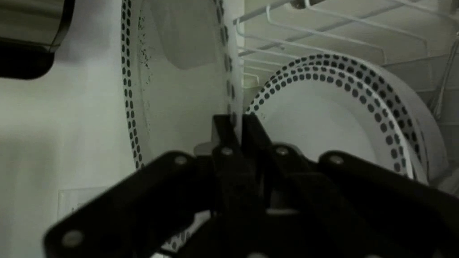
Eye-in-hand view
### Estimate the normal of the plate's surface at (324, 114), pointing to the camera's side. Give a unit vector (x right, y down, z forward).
(-0.80, -0.04, -0.60)

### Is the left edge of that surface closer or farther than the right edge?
farther

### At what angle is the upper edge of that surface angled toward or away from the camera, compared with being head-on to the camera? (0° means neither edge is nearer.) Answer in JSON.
{"direction": "away", "degrees": 4}

